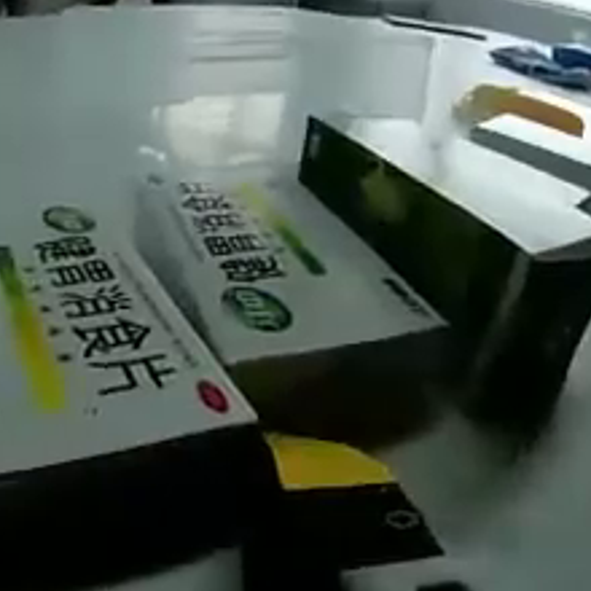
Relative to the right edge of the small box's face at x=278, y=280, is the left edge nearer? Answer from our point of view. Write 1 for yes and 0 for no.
1
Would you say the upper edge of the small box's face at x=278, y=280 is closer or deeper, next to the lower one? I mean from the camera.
Deeper
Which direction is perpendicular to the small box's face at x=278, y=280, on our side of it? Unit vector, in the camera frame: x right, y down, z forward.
[0.19, -0.82, -0.54]
